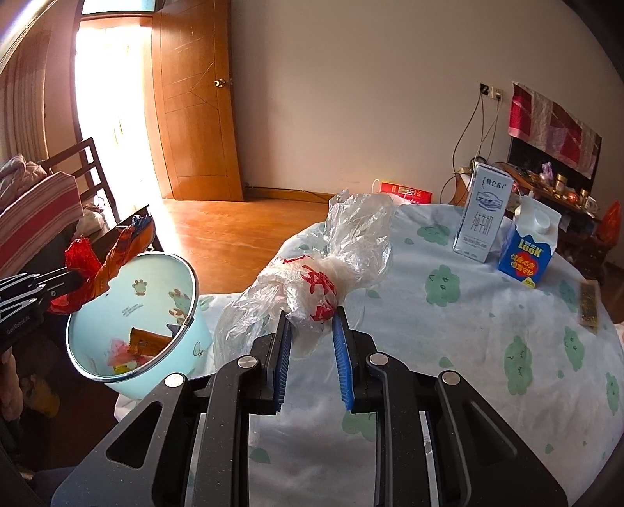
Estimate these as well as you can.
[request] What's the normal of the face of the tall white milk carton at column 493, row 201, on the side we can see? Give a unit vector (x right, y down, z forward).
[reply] x=-0.54, y=0.52, z=-0.66
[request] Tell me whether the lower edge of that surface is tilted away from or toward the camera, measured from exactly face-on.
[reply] away
